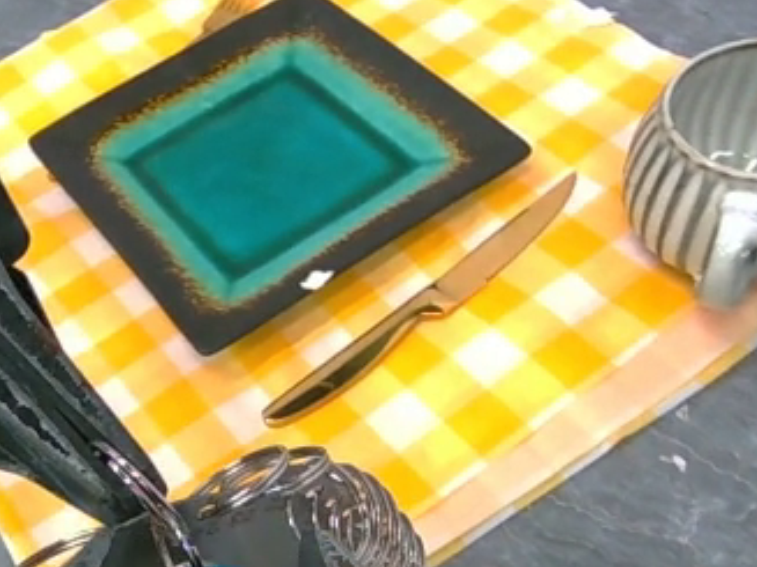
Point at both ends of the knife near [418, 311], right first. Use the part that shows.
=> [582, 186] and [268, 426]
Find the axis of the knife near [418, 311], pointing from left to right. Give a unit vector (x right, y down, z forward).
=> x=0.73, y=-0.54, z=0.41
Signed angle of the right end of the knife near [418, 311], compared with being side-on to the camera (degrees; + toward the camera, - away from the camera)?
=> -26
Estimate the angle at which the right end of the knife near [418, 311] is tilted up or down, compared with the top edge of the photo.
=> 37 degrees up.
